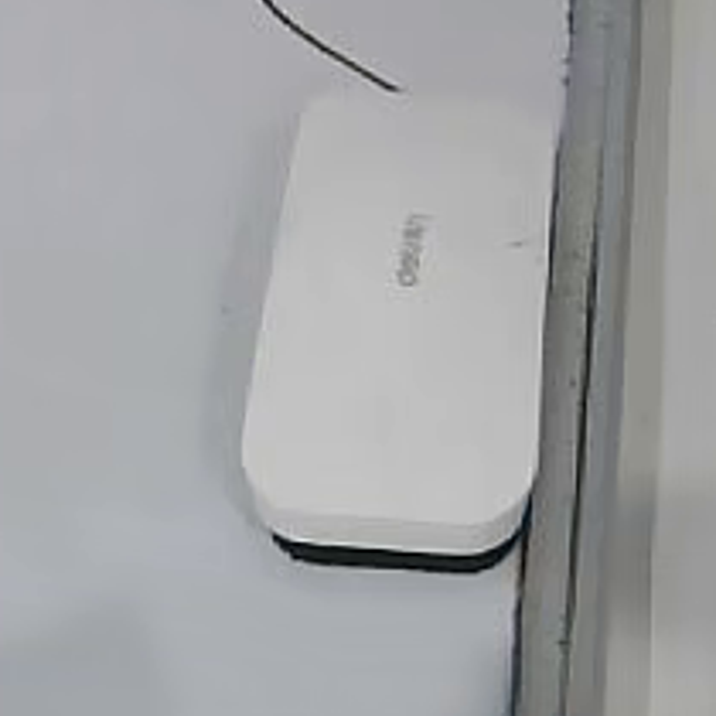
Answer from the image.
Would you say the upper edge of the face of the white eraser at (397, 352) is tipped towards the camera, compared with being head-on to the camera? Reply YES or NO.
NO
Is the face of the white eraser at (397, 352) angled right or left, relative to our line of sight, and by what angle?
left by 3°
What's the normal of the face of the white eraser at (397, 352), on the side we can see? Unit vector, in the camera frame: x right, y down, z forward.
[-0.05, -0.65, -0.76]
